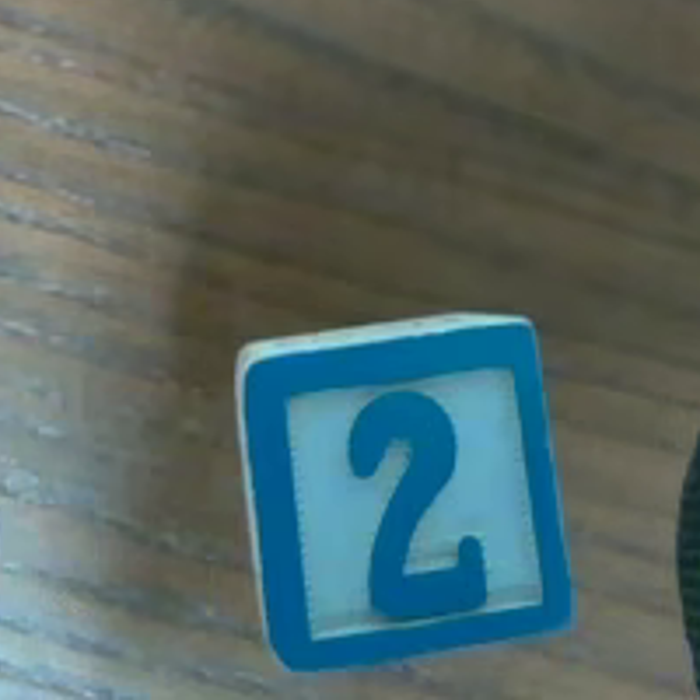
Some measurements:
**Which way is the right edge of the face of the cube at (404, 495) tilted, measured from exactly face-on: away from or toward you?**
Away from me.

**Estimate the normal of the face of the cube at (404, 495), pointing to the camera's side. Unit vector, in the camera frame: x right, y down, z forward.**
x=0.11, y=0.05, z=-0.99

